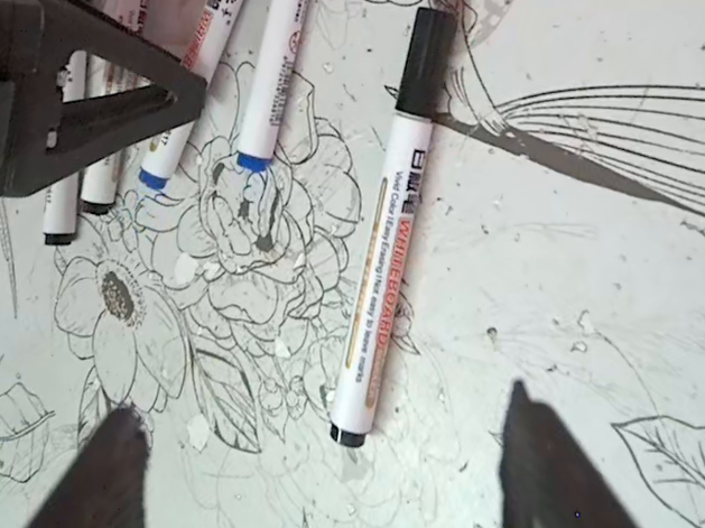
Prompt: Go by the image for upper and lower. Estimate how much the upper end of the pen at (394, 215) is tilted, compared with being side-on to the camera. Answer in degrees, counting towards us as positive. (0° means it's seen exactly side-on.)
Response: 10

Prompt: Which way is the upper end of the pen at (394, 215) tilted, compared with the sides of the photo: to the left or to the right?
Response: Right

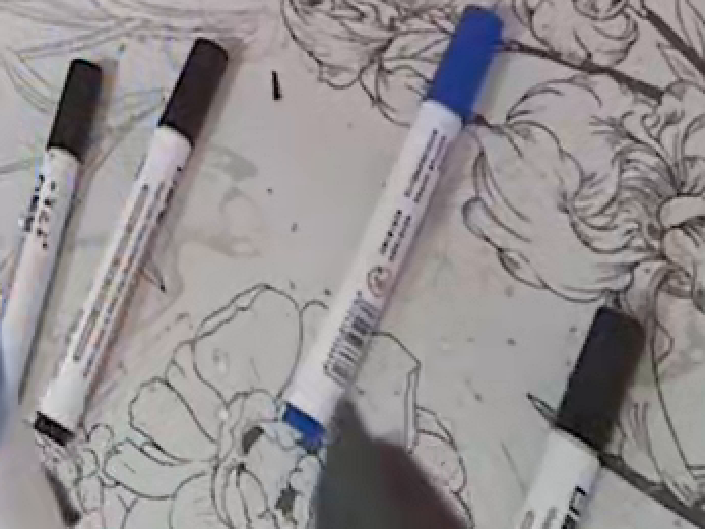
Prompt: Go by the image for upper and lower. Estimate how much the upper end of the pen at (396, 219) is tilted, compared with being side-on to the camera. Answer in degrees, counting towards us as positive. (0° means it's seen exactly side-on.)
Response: -11

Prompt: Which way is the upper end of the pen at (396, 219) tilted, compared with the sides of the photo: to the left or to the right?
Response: Right

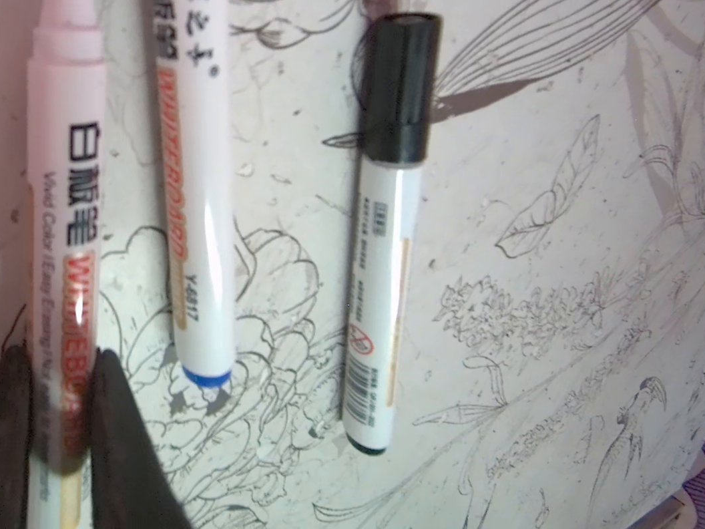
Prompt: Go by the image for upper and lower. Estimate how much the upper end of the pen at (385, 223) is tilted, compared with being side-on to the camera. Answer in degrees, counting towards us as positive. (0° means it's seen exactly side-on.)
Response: 36

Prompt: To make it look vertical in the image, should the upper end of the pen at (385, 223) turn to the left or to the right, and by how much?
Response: Turn it left by 5°

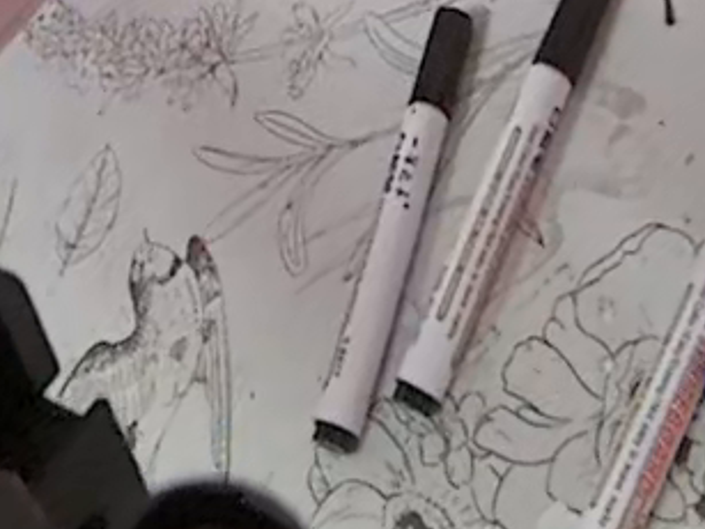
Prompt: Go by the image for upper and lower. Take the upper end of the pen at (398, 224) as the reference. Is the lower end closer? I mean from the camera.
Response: Yes

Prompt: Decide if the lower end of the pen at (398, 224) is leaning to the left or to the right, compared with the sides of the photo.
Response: Left

